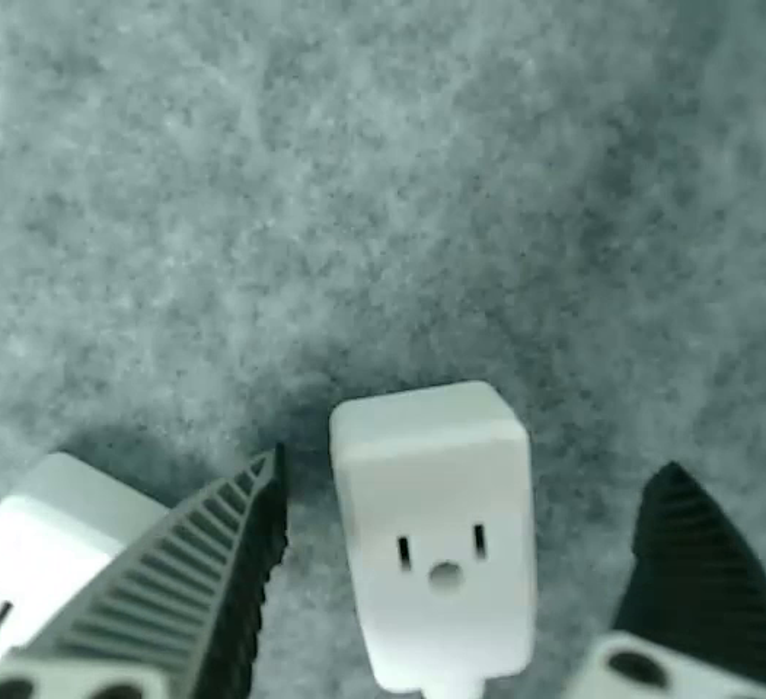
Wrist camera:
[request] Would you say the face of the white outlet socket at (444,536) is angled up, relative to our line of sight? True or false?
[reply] False.
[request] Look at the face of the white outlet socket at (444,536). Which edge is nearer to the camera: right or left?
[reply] Left.
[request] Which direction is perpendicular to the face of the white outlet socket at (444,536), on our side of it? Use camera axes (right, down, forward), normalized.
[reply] [0.10, 0.36, -0.93]
